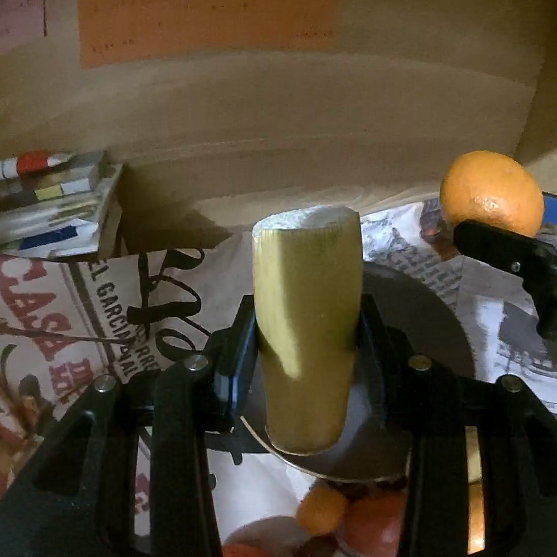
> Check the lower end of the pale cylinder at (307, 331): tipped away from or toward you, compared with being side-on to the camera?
away
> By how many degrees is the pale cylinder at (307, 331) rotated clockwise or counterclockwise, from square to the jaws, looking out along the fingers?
1 deg CW
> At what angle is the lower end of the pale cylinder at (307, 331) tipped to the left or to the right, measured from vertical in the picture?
2 deg left
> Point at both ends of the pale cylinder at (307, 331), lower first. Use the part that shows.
(303, 454) and (311, 206)
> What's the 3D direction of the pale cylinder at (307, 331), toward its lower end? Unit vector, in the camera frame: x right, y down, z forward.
[-0.01, 0.95, 0.30]
